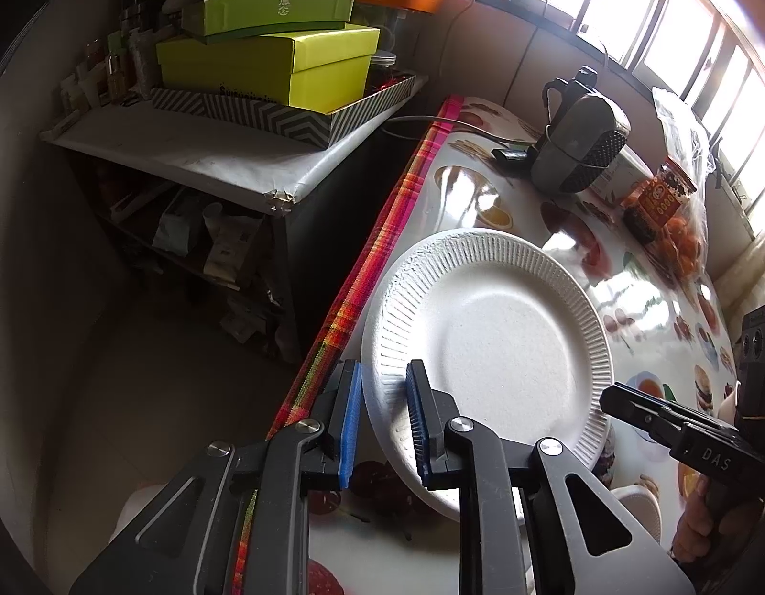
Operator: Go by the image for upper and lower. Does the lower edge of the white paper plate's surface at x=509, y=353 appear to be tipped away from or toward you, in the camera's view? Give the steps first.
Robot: Normal (right, down, forward): x=0.22, y=-0.45, z=-0.87
Result: toward me
